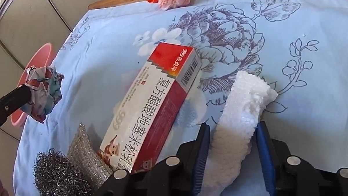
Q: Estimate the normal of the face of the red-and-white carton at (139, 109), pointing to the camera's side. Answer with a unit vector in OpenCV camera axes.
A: (-0.39, -0.45, -0.80)
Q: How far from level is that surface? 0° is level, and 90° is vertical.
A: 2 degrees
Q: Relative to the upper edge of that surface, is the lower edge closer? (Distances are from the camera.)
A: yes
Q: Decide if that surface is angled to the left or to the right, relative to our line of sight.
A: to the left
